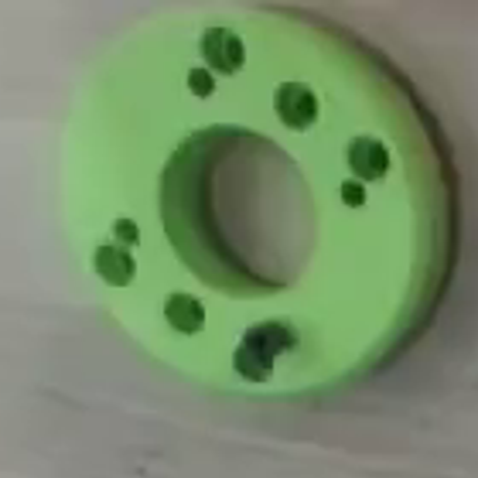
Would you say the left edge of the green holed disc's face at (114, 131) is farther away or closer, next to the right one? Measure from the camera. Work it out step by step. Normal (right, down, forward): (-0.43, 0.09, -0.90)
Result: Farther away.
